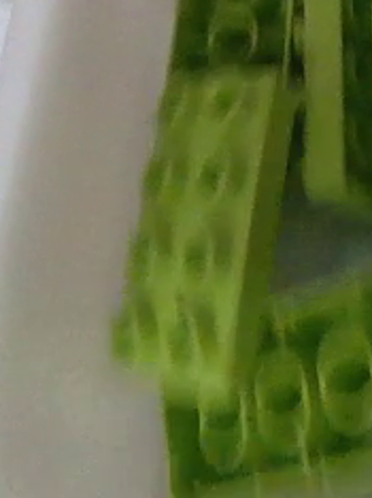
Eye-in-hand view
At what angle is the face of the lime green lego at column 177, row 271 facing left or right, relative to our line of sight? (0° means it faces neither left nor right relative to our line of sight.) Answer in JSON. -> {"direction": "left", "degrees": 36}
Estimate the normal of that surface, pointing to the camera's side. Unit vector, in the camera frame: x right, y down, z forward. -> [-0.58, -0.11, -0.80]
